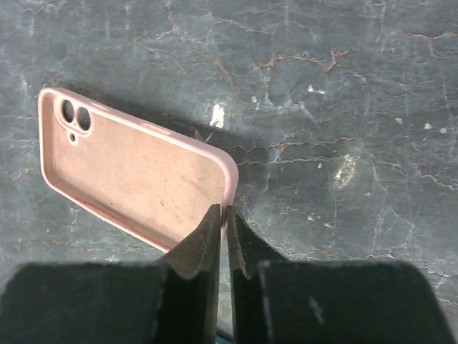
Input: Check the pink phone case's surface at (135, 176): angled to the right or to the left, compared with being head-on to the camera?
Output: Left
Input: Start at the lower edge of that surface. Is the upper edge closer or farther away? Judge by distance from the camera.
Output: Closer
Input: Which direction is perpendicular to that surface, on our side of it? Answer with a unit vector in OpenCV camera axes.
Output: (-0.37, 0.26, -0.89)
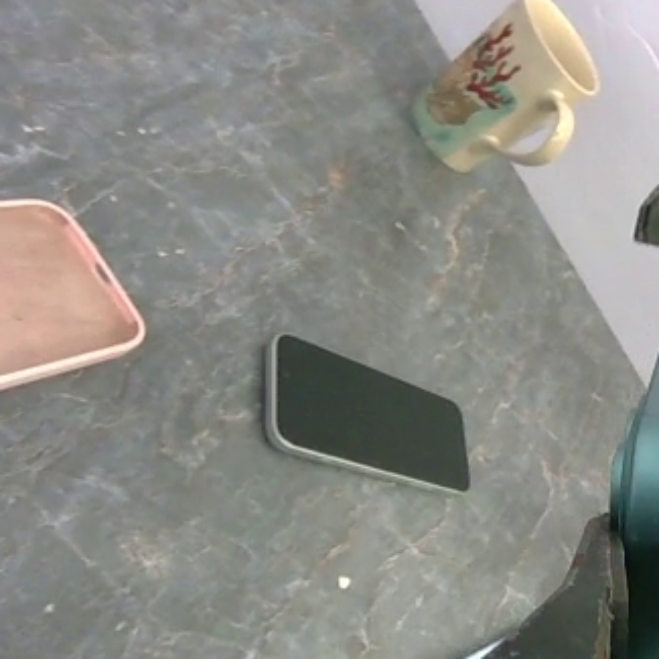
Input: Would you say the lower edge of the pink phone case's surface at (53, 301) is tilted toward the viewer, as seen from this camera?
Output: Yes
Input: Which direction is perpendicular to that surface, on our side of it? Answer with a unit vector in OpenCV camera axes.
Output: (0.62, -0.44, -0.65)
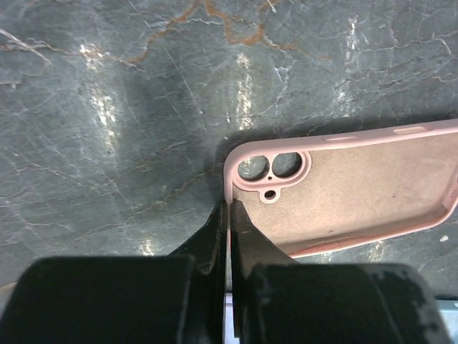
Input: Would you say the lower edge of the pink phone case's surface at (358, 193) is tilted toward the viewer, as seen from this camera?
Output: No
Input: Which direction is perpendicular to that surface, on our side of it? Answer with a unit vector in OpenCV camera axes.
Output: (0.21, 0.48, -0.85)
